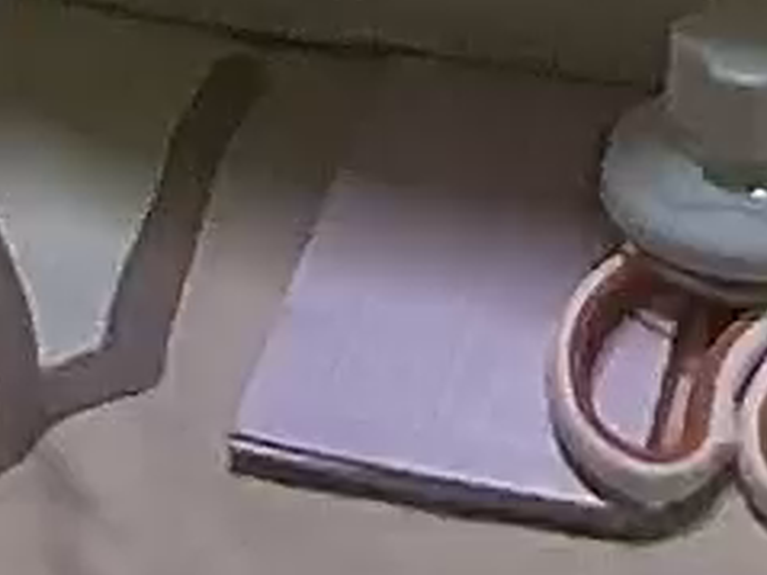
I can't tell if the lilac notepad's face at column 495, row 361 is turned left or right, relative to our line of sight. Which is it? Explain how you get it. Normal (right, down, forward): (-0.19, -0.59, -0.79)
Result: Left
